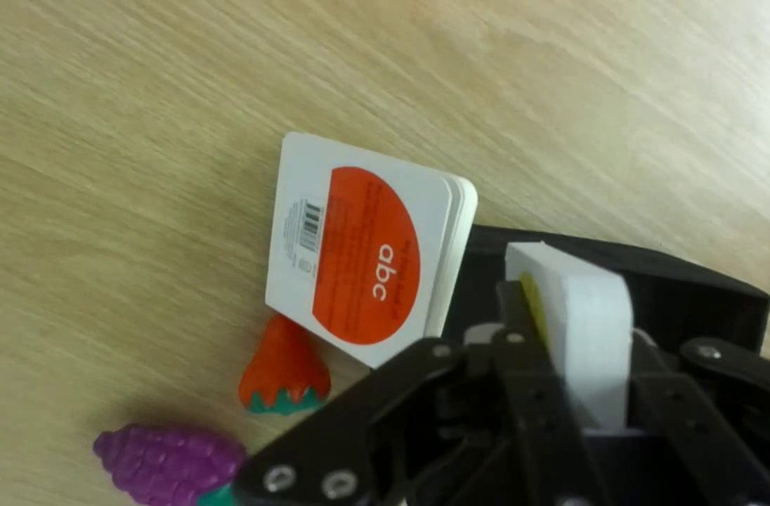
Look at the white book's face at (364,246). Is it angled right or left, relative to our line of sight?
Left
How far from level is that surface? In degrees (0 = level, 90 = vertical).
46 degrees
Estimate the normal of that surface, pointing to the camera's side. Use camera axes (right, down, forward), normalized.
x=-0.68, y=0.09, z=-0.73
